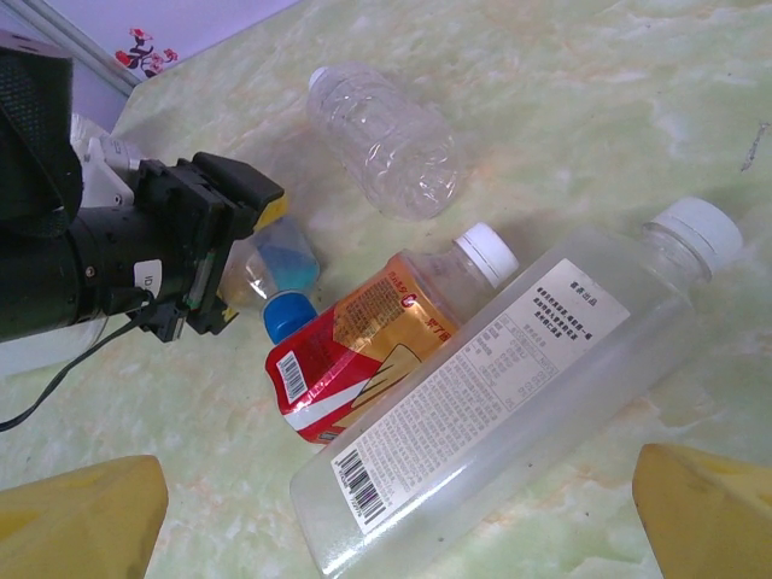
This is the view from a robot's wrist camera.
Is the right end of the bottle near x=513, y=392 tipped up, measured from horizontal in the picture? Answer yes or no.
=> yes
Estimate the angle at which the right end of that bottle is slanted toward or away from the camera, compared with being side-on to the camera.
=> toward the camera by 4 degrees
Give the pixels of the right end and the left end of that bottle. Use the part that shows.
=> x=724, y=214 and x=312, y=557
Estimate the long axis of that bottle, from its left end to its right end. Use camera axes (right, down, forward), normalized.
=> [0.74, -0.66, -0.12]
